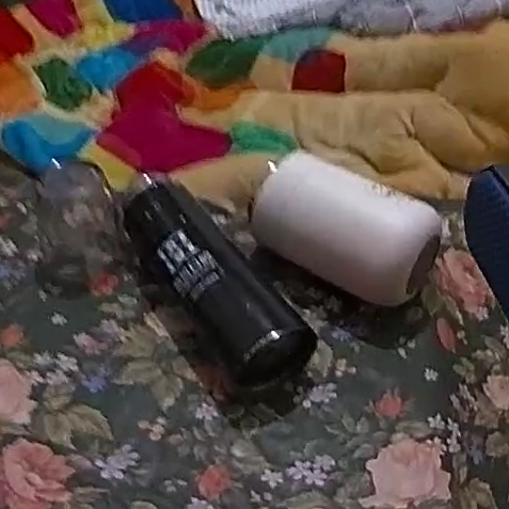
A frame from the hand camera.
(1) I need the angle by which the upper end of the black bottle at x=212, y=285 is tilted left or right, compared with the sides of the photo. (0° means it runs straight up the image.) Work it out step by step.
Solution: Ends: upper x=137, y=189; lower x=290, y=378
Result: 39 degrees left.
